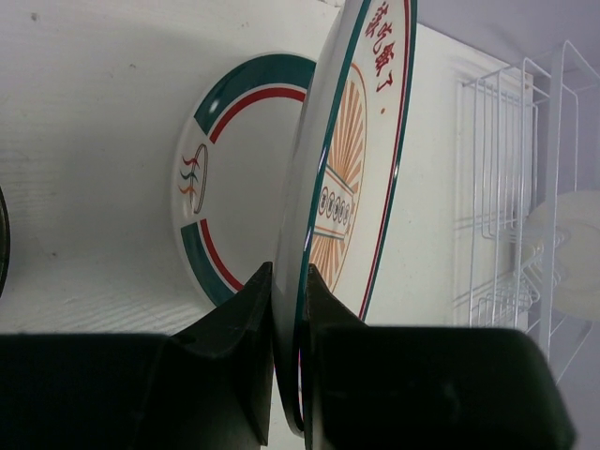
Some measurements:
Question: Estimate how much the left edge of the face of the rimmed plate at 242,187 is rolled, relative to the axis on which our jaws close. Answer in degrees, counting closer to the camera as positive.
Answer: 44

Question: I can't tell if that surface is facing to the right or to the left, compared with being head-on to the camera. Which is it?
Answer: Right.

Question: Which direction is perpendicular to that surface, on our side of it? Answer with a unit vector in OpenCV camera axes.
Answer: [0.69, 0.06, -0.73]

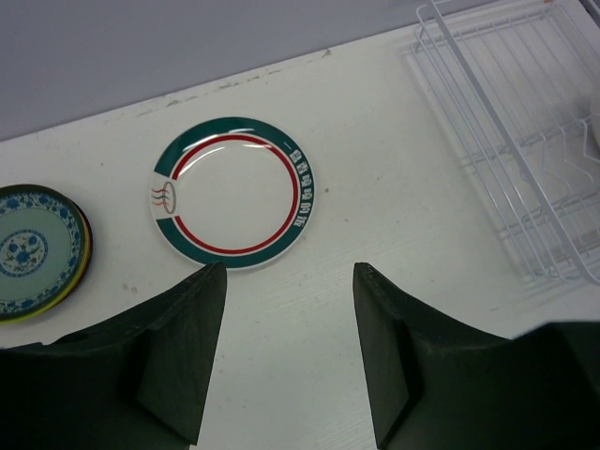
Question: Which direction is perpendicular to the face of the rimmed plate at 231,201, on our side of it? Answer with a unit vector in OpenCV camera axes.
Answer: [0.06, -0.29, -0.95]

